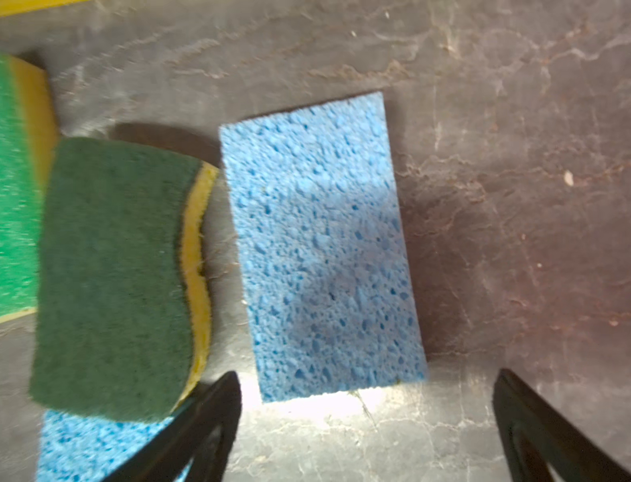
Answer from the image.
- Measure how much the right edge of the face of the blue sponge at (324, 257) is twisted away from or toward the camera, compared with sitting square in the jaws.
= 4 deg toward the camera
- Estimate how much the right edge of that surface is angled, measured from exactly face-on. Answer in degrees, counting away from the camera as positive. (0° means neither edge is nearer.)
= -11
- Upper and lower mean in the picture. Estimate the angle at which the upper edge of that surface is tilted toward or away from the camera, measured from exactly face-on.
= 4 deg toward the camera
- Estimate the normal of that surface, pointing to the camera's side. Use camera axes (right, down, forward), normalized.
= (-0.23, 0.01, -0.97)
